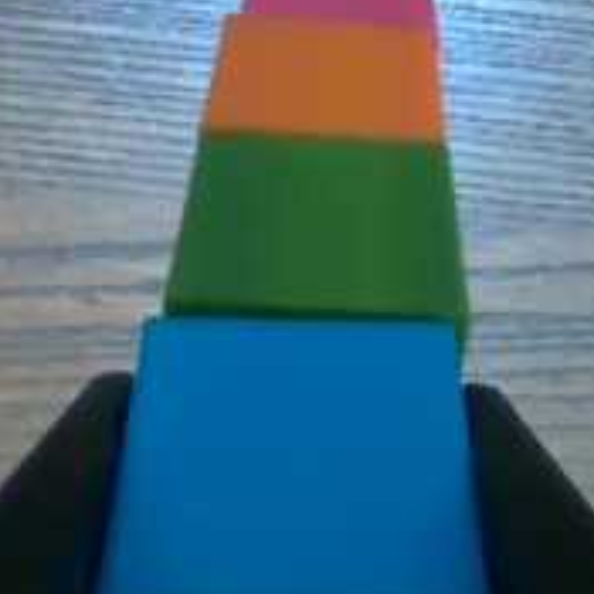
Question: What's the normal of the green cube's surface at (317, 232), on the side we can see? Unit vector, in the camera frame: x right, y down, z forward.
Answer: (0.05, -0.72, -0.69)

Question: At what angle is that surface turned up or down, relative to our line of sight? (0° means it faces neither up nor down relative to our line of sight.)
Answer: up by 50°

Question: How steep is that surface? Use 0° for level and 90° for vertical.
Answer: 87°

